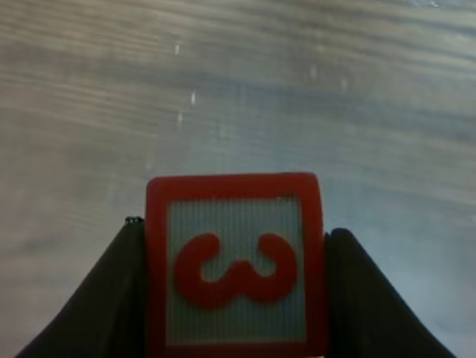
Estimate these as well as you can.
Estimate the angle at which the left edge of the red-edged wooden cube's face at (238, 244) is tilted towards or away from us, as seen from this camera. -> away by 2°
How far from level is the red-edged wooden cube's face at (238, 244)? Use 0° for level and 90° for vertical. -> 29°
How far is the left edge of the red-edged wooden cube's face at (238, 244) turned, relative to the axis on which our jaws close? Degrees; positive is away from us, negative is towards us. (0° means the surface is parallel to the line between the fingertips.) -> 0
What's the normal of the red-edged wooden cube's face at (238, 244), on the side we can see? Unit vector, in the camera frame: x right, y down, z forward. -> [-0.04, -0.11, -0.99]
